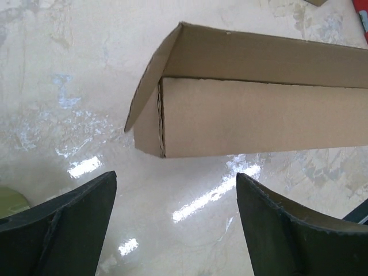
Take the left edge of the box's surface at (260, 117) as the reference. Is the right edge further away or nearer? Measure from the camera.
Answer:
Further away
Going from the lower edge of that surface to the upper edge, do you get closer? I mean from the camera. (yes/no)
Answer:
No
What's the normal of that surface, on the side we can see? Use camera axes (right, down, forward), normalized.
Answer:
[0.28, -0.08, -0.96]
